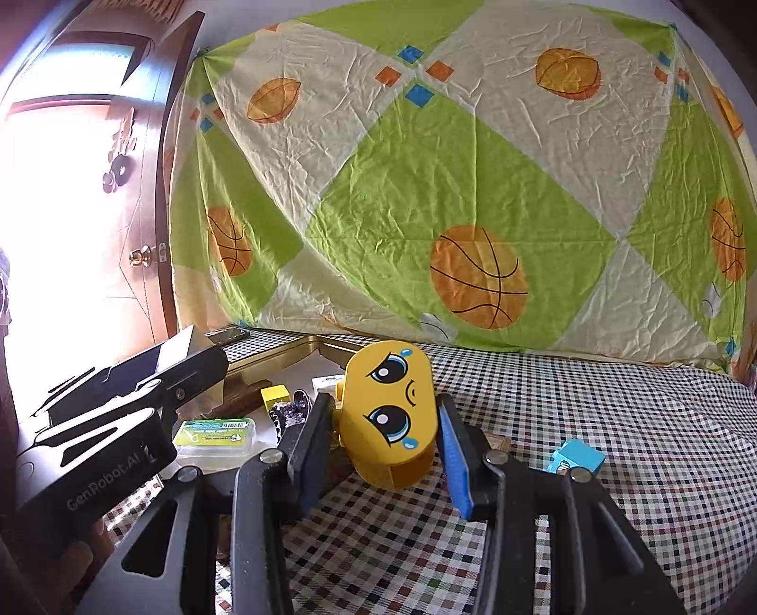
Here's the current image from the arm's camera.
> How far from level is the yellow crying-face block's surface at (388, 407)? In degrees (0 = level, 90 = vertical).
24°
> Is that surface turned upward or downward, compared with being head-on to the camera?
upward
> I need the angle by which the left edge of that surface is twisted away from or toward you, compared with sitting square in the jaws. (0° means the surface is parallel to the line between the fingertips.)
away from me by 6°
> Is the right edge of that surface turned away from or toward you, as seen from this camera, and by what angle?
toward me by 6°
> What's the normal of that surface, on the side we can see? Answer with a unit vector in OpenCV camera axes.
x=-0.11, y=-0.79, z=-0.61
